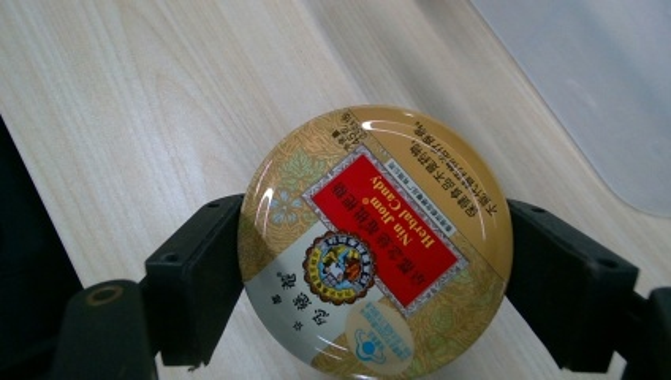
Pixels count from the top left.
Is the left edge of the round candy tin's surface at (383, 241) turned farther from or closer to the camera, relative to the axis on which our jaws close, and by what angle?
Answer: farther from the camera by 3°
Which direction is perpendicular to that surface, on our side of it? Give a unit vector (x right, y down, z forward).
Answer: x=-0.04, y=-0.02, z=-1.00
